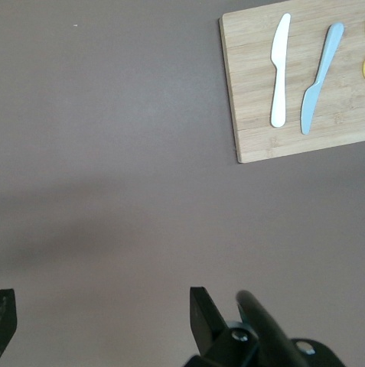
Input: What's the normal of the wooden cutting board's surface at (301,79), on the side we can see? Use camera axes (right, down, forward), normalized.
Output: [0.21, 0.13, -0.97]
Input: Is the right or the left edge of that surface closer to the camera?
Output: left
